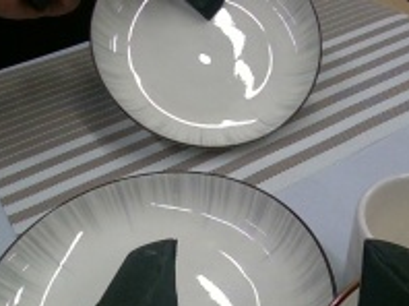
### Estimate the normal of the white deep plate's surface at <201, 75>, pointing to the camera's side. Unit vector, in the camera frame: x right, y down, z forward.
(0.06, -0.36, -0.93)

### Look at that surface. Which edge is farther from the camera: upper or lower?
upper

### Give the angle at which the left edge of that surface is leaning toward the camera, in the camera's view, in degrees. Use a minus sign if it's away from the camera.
4

